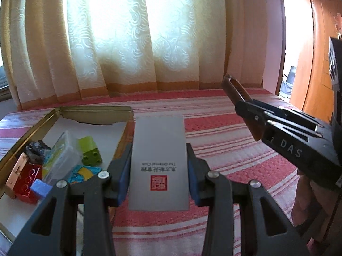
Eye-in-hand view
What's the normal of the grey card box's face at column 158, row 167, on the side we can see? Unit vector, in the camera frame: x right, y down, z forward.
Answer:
[0.03, -0.52, -0.86]
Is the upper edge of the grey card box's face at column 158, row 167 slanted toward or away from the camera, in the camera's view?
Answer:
Away
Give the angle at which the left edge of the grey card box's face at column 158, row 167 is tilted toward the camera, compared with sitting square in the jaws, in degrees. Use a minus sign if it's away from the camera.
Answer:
-4
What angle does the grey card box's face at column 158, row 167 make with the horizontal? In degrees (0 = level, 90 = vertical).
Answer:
24°
